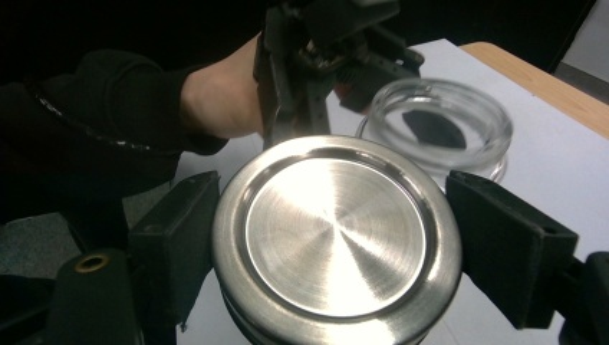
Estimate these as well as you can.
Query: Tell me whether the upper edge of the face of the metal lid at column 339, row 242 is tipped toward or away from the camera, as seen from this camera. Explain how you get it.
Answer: Normal (right, down, forward): [0.00, -0.54, -0.84]
Result: away from the camera
